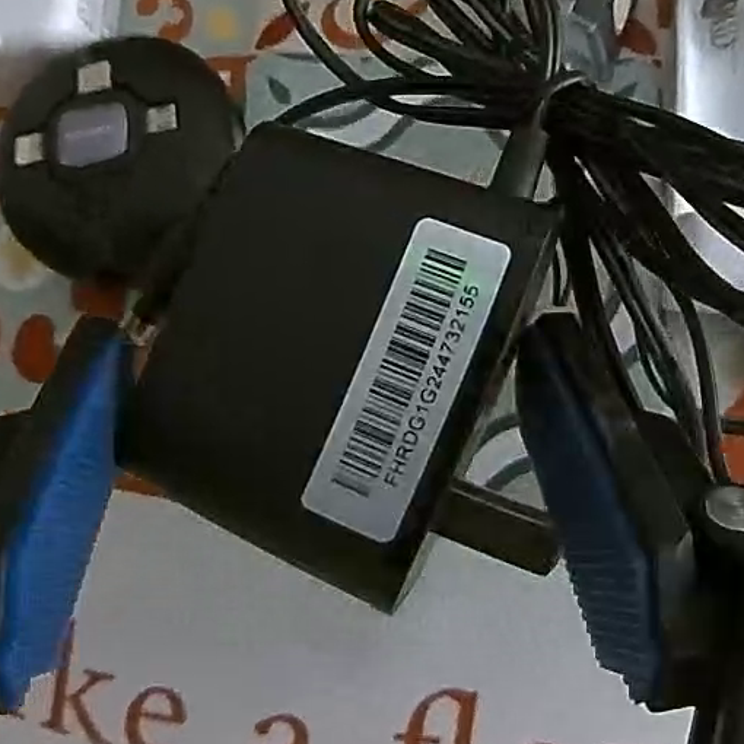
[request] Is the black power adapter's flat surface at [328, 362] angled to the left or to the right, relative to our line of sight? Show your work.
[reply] Normal (right, down, forward): [-0.22, -0.07, -0.97]
Result: left
